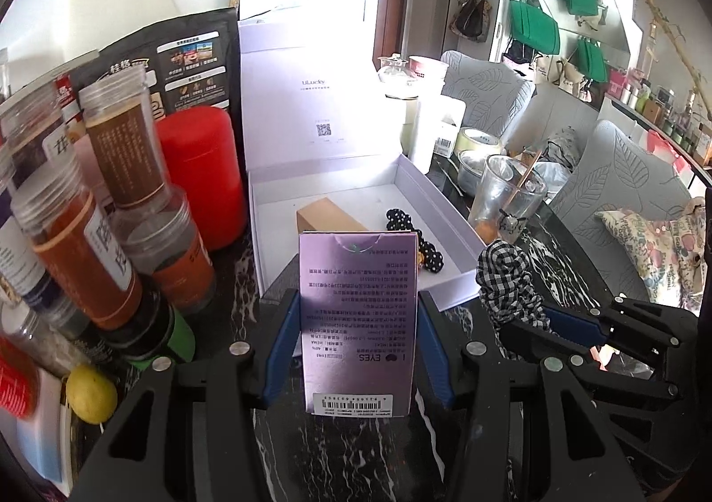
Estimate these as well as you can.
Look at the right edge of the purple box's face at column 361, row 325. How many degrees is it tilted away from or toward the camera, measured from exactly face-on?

Toward by 2 degrees

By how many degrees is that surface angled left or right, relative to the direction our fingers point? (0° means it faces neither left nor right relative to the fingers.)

Left by 4 degrees

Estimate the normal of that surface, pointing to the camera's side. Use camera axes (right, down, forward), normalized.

x=-0.06, y=0.02, z=-1.00

